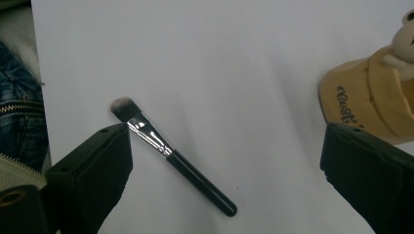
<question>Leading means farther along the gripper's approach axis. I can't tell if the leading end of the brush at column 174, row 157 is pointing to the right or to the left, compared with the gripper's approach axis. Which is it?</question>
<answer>to the left</answer>
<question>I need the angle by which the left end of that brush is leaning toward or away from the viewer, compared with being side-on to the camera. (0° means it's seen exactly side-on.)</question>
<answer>away from the viewer by 5 degrees</answer>
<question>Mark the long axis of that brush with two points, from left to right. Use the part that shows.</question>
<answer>column 114, row 101 and column 235, row 214</answer>
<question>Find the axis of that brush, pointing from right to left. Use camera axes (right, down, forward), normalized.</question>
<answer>(-0.74, -0.66, 0.09)</answer>
